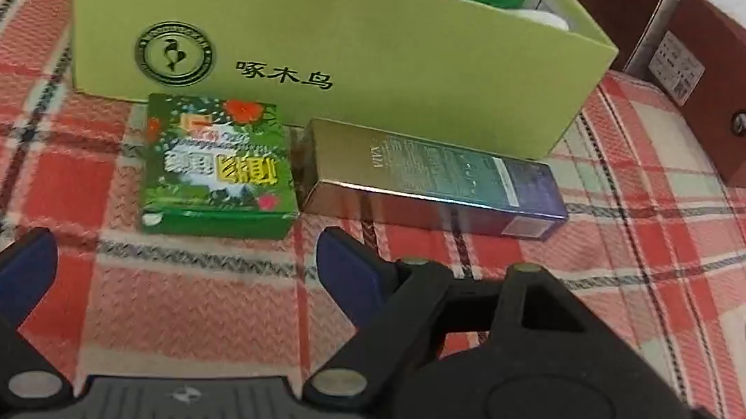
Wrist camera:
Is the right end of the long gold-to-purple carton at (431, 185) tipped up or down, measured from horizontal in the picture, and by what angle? down by 9 degrees
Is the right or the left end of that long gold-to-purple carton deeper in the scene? right
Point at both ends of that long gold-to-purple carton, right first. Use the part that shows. (569, 207) and (291, 161)
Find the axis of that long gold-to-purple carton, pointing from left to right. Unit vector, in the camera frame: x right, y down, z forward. x=0.91, y=0.15, z=0.40
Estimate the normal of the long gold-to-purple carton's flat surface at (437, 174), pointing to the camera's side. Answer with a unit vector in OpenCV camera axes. x=0.41, y=-0.56, z=-0.72
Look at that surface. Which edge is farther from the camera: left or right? right
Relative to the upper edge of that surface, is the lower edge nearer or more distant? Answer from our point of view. nearer
